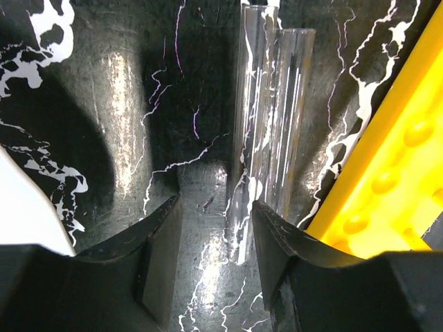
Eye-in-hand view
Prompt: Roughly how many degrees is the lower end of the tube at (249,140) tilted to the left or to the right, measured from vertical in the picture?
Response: left by 6 deg

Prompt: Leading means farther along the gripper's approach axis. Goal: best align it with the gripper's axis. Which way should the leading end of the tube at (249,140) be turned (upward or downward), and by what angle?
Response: turn it down by 70 deg

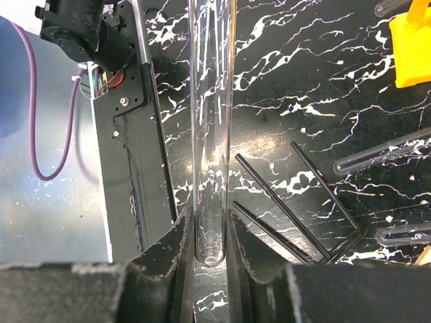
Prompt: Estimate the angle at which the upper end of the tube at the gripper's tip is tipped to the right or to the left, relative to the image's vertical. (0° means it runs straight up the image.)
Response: 0 deg

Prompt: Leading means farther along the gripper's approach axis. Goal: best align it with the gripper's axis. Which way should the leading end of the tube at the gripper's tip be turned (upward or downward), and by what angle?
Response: turn it down by 63 deg

